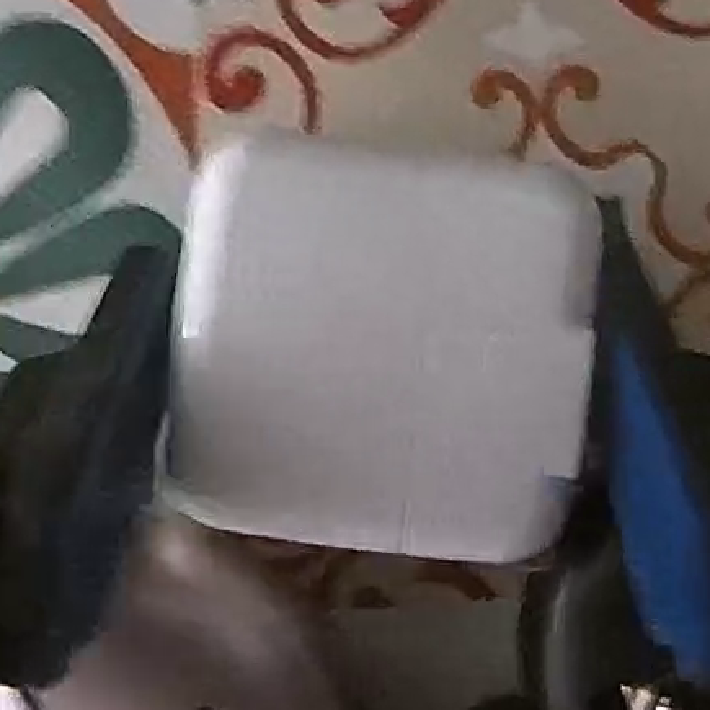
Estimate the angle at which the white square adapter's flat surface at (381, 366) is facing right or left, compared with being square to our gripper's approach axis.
left by 1°
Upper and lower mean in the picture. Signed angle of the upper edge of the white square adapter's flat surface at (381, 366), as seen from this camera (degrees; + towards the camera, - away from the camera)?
3
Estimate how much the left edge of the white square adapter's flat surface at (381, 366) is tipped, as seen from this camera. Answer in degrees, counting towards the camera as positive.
0
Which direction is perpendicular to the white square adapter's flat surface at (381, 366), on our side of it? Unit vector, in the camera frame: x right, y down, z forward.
[-0.02, 0.04, -1.00]
